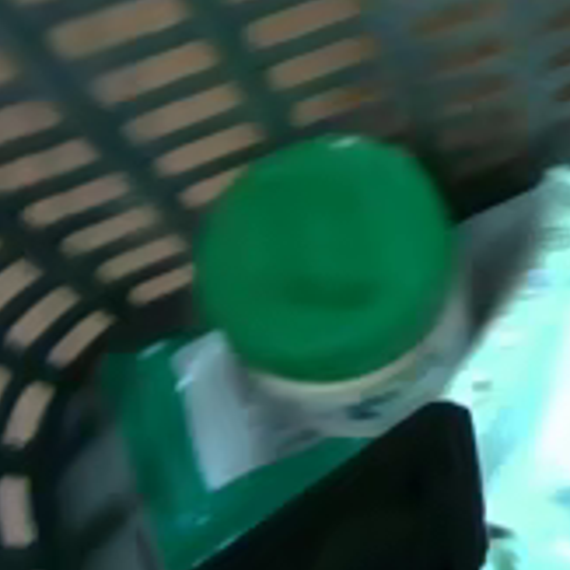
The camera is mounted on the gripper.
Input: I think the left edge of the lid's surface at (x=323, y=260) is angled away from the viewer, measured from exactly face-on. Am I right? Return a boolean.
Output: true
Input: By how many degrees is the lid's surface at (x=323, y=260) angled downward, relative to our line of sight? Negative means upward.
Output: -18
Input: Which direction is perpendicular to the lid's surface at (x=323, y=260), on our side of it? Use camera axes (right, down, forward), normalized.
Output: [-0.23, -0.29, -0.93]
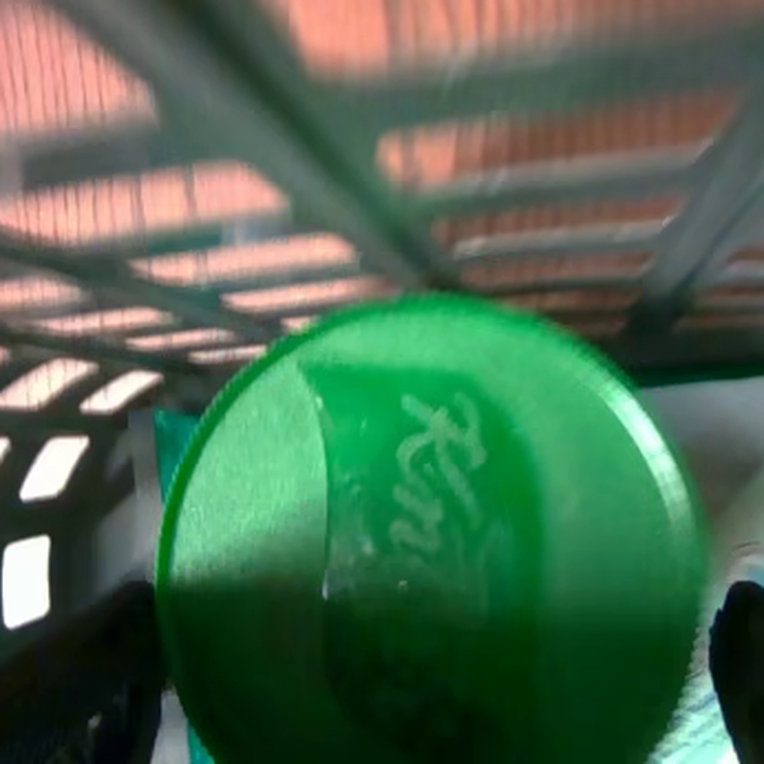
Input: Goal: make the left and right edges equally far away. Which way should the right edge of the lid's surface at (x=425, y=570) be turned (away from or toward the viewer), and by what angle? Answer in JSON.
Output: {"turn": "away", "degrees": 8}
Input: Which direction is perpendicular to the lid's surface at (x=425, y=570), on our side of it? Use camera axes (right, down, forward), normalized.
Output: [-0.19, 0.00, -0.98]
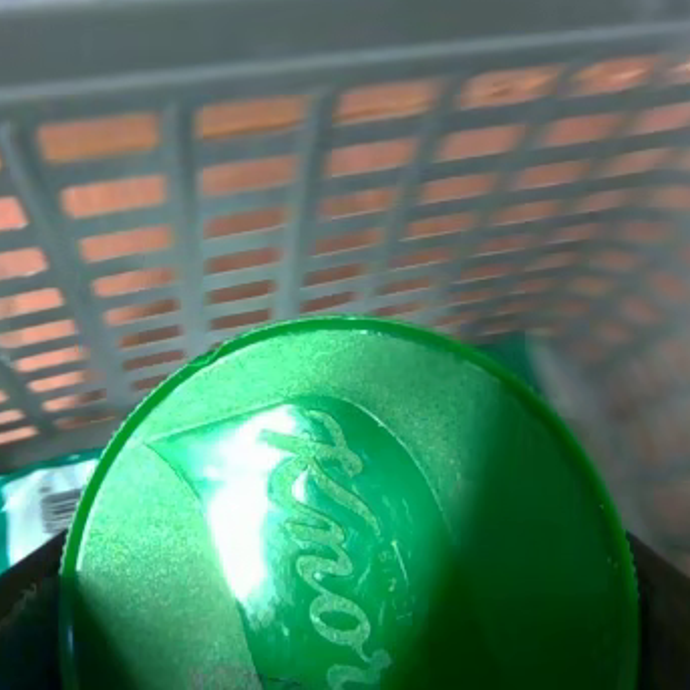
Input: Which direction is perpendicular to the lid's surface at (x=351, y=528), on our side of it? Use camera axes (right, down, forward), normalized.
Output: [-0.01, -0.22, -0.98]
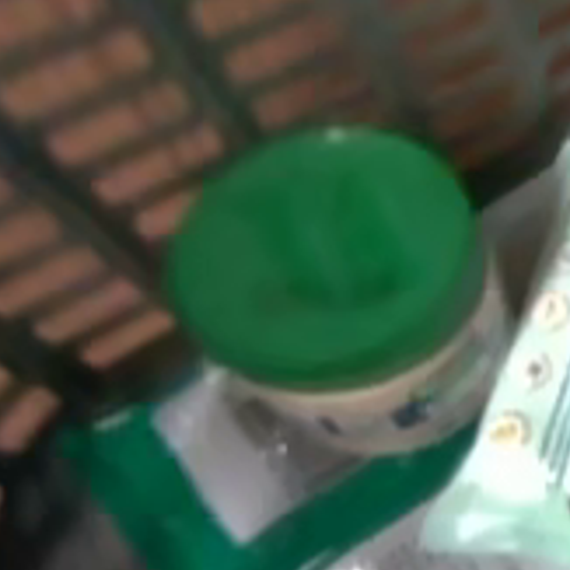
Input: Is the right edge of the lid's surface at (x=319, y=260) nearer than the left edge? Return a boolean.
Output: true
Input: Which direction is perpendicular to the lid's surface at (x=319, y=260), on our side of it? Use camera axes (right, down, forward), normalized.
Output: [-0.26, -0.30, -0.92]
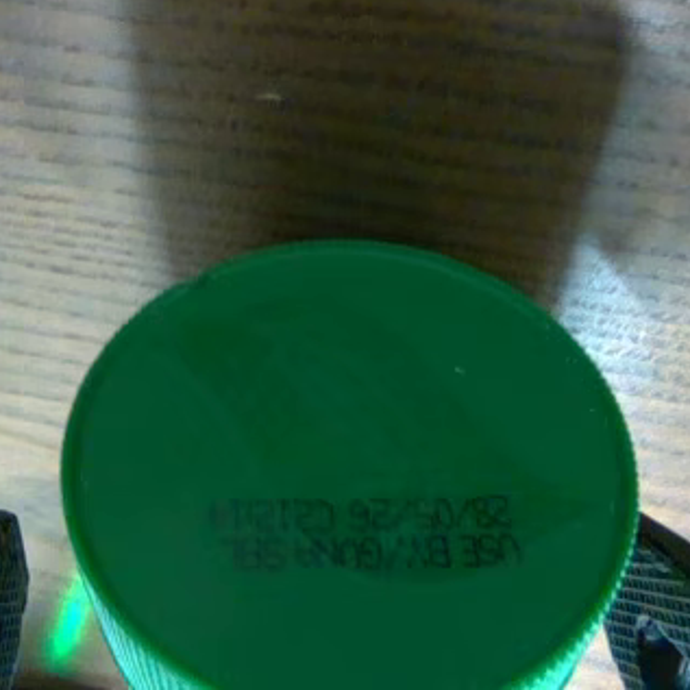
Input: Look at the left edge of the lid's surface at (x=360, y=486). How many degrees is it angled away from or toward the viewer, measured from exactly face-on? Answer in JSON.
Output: {"direction": "toward", "degrees": 5}
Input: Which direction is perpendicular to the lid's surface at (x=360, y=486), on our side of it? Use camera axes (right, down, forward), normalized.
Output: [0.06, -0.37, -0.93]
